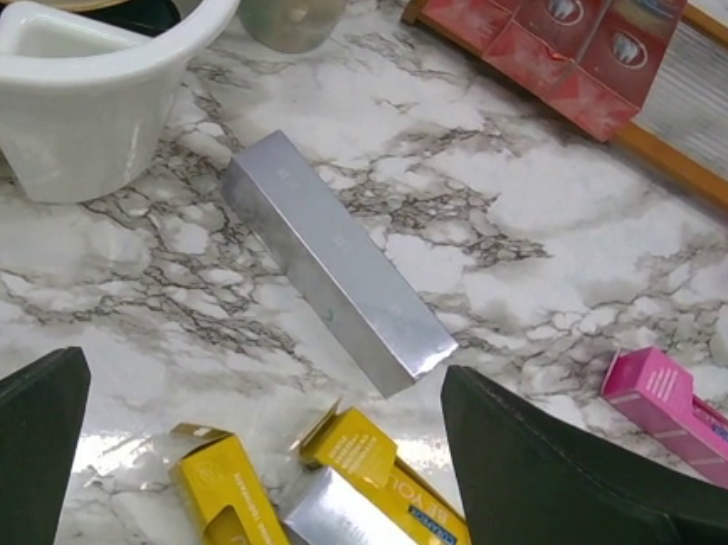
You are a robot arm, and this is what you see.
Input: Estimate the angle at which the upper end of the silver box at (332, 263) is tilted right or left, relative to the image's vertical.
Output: 38 deg left.
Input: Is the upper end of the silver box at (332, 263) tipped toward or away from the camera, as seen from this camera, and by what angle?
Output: 5 deg away from the camera.
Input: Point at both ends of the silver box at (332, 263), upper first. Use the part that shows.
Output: (244, 150) and (421, 377)
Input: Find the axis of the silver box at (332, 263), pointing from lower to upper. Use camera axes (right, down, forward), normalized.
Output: [-0.61, -0.79, 0.05]
